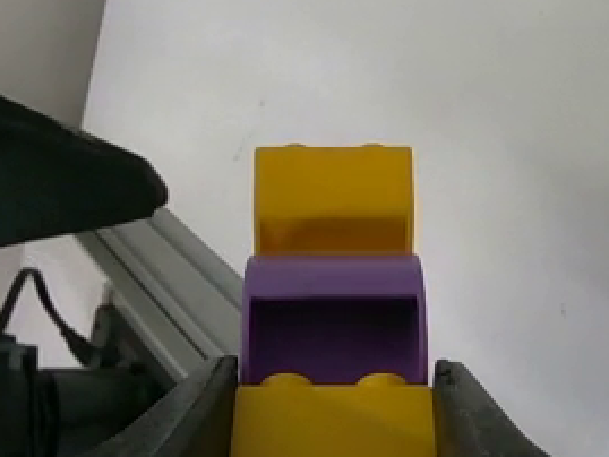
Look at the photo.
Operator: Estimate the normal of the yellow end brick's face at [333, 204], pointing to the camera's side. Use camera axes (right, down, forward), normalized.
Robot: (0.00, -0.14, -0.99)
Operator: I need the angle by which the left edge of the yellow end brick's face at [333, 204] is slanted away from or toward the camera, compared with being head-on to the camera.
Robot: toward the camera by 2 degrees
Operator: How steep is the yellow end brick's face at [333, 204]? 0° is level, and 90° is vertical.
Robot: 57 degrees
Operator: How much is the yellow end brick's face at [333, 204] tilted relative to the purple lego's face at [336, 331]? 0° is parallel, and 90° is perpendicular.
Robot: 7 degrees
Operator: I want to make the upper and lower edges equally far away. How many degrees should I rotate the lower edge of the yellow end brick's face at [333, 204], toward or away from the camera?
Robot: turn it away from the camera by 9 degrees
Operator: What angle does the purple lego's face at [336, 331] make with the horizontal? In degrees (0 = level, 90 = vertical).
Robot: 56 degrees
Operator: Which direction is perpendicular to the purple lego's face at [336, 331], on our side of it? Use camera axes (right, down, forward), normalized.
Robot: (-0.01, -0.25, -0.97)
